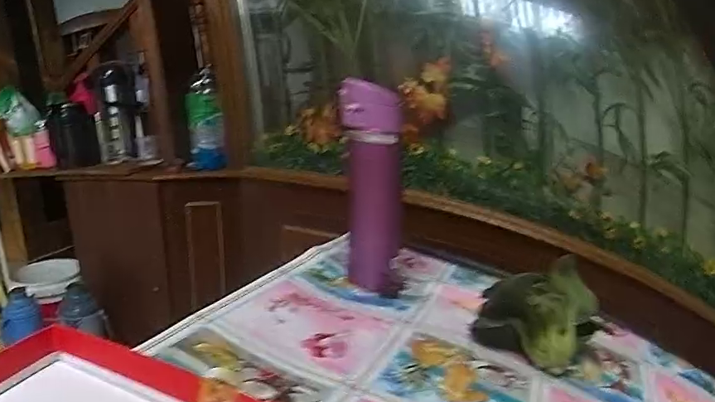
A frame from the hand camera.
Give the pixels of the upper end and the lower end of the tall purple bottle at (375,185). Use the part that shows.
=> (369,79) and (371,290)
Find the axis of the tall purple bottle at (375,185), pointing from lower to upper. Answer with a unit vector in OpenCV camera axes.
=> x=0.05, y=-0.98, z=-0.18
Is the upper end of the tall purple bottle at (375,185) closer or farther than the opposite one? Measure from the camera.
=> Closer.
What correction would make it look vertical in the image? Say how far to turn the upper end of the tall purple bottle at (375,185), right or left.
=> Turn it 1 deg right.
